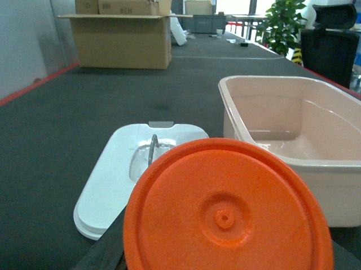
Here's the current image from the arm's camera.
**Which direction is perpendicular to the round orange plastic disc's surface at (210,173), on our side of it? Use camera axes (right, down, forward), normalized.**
x=-0.01, y=-0.20, z=-0.98

